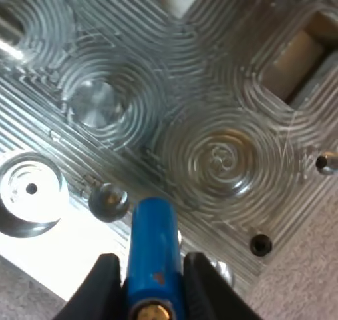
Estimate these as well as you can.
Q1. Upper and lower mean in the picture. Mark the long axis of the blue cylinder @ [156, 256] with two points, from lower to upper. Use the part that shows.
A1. [158, 319] and [154, 198]

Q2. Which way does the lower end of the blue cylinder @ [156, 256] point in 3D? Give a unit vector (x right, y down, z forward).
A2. [0.04, 0.41, -0.91]

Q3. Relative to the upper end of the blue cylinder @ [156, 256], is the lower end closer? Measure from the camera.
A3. yes

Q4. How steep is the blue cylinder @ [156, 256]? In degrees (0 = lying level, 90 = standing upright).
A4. 74 deg

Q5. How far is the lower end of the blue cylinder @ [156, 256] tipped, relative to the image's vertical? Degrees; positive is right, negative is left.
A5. 2

